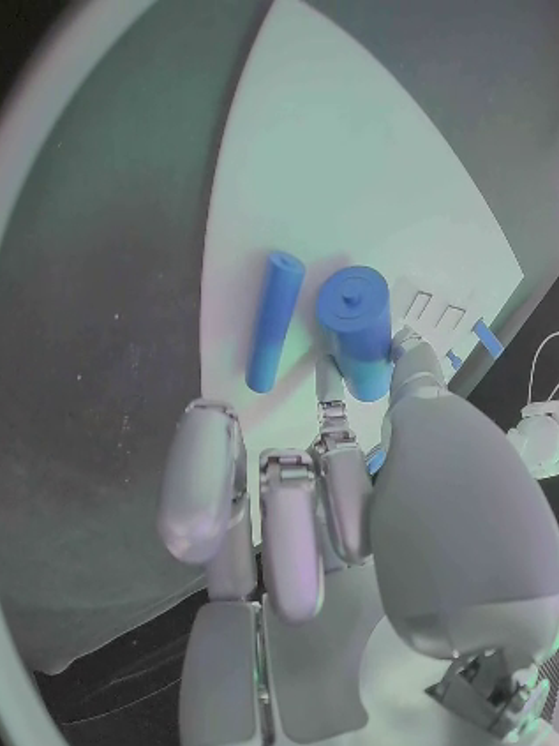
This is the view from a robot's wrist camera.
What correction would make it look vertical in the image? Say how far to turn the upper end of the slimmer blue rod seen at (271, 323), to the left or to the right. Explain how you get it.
Ends: upper (288, 254); lower (258, 392)
Result: turn it to the left by 12 degrees
